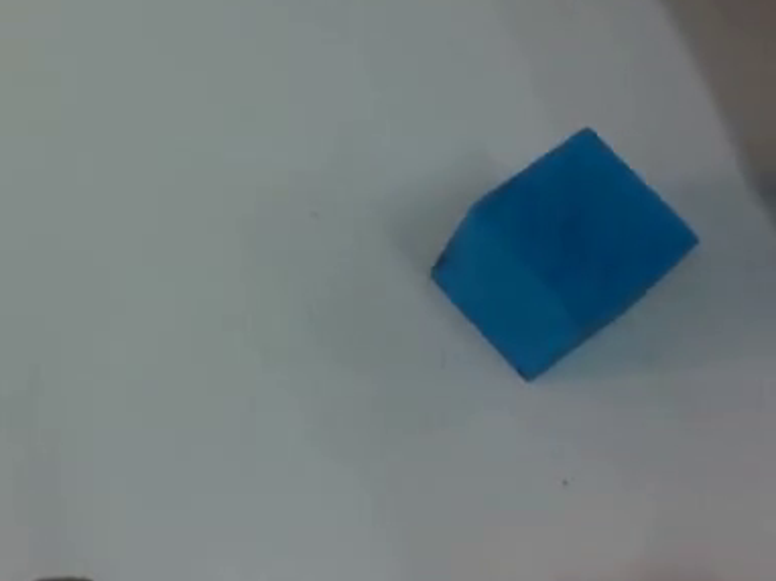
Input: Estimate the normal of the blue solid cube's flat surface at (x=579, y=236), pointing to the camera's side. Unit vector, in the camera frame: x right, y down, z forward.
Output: [0.23, -0.43, -0.87]
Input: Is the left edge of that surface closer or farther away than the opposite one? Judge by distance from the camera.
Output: closer
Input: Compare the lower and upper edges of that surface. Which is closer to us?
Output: lower
